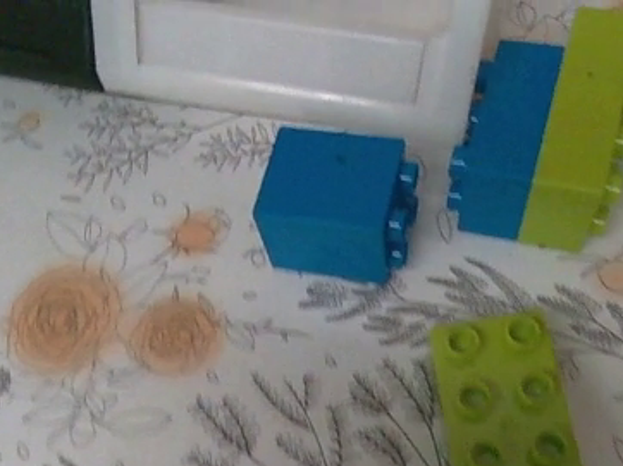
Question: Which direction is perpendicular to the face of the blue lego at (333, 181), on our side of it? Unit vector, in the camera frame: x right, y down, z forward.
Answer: [-0.14, -0.53, -0.84]

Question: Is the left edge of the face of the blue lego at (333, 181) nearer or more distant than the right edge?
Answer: more distant

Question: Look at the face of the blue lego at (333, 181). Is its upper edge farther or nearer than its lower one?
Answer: farther

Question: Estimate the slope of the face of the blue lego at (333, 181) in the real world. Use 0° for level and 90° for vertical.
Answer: 1°

